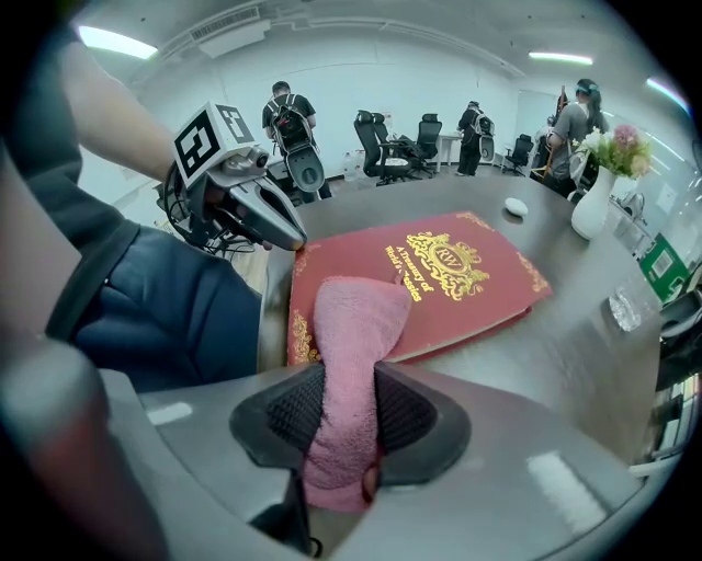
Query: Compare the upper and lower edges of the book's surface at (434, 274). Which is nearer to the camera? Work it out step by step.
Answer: Normal (right, down, forward): [-0.15, -0.66, -0.74]
Result: the lower edge
